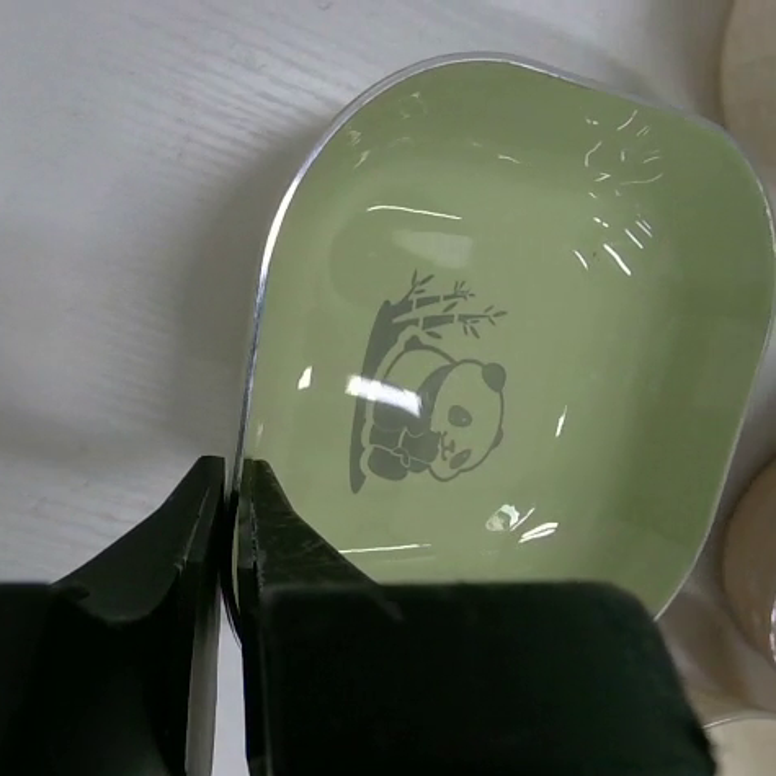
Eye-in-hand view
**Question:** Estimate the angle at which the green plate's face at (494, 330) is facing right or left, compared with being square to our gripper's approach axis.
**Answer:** Right by 13°

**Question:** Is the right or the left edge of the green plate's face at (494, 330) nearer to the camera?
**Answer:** Left

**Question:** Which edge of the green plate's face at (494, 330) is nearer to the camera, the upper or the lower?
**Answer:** Upper

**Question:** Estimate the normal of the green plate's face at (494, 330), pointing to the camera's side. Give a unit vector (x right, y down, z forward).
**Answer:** x=0.37, y=0.23, z=-0.90

